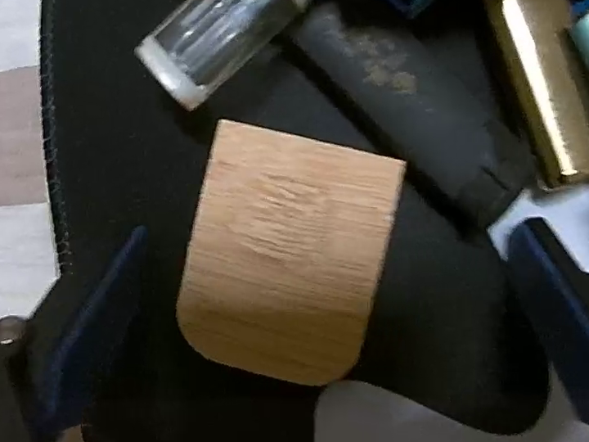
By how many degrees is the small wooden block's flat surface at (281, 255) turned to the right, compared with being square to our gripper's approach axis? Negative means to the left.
-3
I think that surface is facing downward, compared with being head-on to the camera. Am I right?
Yes
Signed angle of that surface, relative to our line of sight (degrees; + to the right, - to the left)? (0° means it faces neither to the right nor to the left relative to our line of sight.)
-7
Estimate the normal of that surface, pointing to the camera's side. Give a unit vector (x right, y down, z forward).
[-0.09, 0.10, -0.99]
